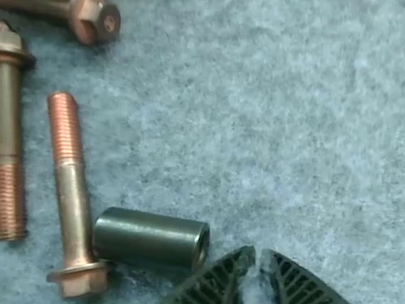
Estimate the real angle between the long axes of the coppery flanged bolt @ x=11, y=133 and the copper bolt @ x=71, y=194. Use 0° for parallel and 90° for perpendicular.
15 deg.
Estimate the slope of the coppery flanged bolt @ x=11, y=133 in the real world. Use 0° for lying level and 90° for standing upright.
5 deg.
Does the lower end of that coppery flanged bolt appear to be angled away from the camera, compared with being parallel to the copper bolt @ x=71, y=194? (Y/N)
Y
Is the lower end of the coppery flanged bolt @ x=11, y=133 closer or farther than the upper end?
Closer.
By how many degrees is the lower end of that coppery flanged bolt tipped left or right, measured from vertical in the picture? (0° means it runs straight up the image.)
0 deg.
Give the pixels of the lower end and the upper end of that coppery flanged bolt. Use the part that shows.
x=11, y=240 and x=13, y=22
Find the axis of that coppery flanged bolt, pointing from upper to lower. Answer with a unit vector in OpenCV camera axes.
[0.02, 0.99, -0.15]
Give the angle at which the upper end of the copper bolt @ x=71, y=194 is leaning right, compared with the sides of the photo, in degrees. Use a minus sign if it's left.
-7
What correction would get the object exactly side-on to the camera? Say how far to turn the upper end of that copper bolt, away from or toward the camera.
Turn it toward the camera by 18 deg.
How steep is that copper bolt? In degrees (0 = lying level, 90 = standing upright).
5 deg.
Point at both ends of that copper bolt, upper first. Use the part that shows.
x=60, y=92 and x=83, y=295
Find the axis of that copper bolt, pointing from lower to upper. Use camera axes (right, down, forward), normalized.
[-0.18, -0.92, 0.35]
